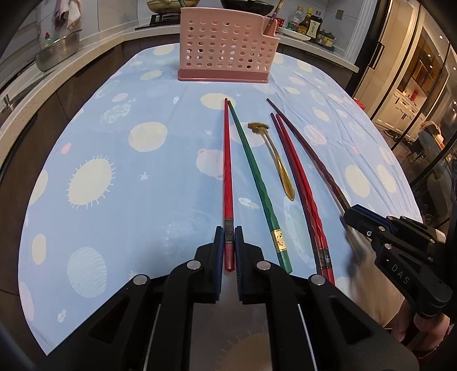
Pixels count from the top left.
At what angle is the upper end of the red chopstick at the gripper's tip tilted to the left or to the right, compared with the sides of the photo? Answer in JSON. {"direction": "left", "degrees": 1}
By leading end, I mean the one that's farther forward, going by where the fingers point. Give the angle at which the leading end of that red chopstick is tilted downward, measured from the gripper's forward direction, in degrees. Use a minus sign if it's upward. -37
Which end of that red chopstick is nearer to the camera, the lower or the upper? lower
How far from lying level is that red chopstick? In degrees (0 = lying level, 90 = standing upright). 5°
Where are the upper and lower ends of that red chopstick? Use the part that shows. column 225, row 98 and column 230, row 271
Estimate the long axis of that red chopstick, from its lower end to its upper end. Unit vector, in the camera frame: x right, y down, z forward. [-0.02, -0.80, 0.60]
